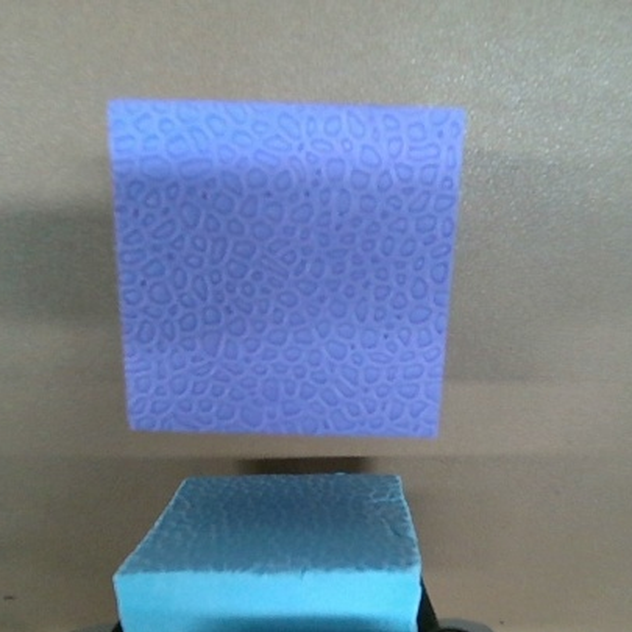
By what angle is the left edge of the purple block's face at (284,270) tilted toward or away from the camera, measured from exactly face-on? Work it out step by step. Normal (right, down, forward): x=-0.01, y=0.21, z=-0.98
Result: away by 4 deg
